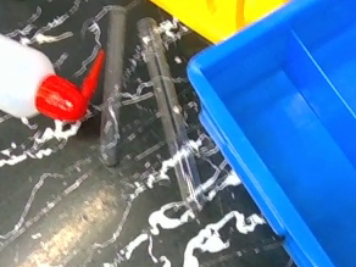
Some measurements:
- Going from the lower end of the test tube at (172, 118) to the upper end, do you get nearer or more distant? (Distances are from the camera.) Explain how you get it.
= Ends: upper (144, 18); lower (197, 210)
Axis, lower to upper (right, down, forward): x=-0.25, y=-0.90, z=0.36
Result: more distant
